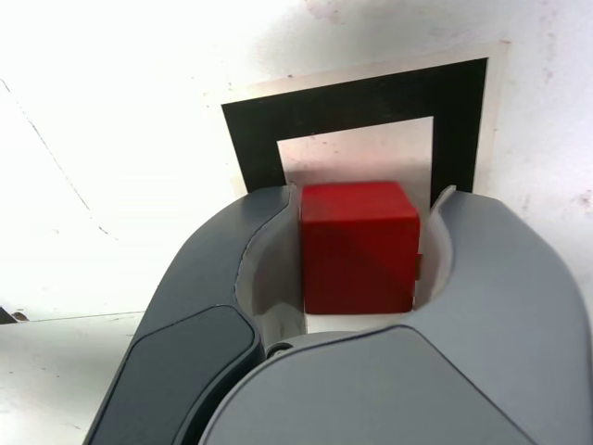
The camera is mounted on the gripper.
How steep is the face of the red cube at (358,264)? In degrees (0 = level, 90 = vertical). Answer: 19°.
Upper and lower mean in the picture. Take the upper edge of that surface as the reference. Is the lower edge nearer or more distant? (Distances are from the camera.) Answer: More distant.
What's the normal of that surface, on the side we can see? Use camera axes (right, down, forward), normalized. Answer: [-0.05, 0.29, -0.96]
